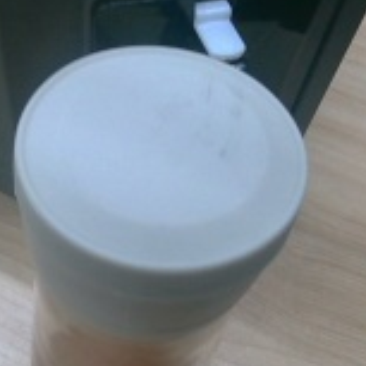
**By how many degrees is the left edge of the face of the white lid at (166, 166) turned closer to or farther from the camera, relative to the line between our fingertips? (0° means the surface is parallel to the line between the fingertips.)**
2° closer to the camera

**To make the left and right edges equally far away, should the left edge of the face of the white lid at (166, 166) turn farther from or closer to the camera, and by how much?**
Turn it 10° farther from the camera

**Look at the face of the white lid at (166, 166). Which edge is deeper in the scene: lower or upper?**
The upper edge

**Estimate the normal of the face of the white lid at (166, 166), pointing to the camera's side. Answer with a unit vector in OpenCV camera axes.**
[0.17, -0.58, -0.80]

